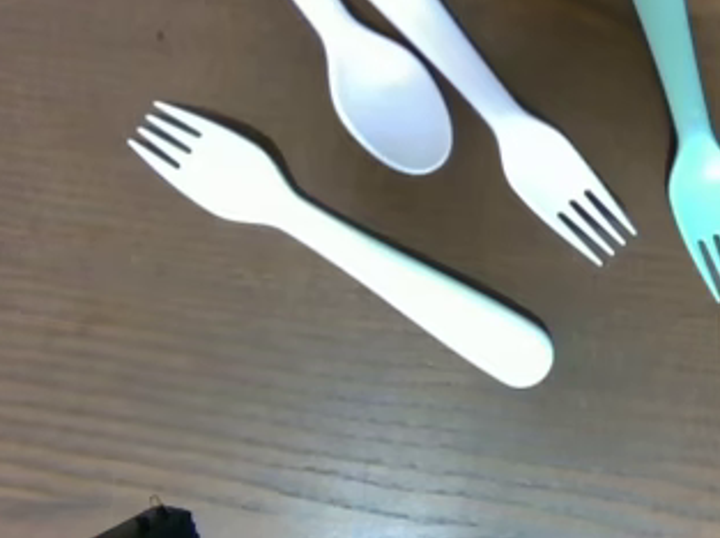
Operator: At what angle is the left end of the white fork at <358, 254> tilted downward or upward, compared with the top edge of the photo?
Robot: upward by 31°
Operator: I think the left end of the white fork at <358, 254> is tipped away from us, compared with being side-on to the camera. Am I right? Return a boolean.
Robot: true
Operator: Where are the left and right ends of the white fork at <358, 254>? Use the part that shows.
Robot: <142, 123> and <549, 369>
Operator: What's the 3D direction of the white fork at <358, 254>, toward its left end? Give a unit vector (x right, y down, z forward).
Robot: [-0.84, -0.52, 0.14]
